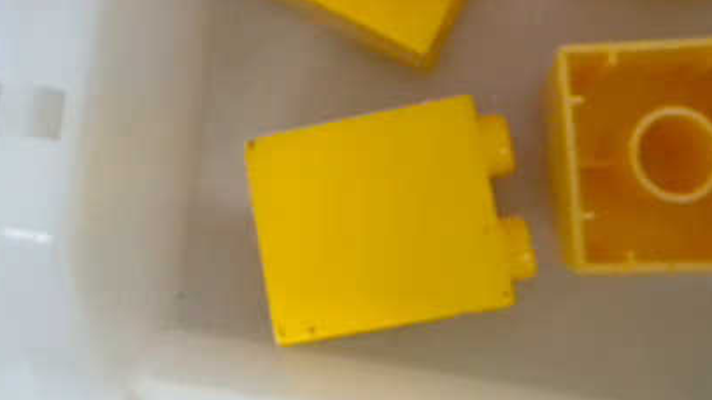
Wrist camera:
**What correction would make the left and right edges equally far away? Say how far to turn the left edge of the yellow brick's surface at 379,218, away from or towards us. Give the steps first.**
Normal (right, down, forward): [-0.06, 0.00, -1.00]
Result: Turn it towards us by 2°

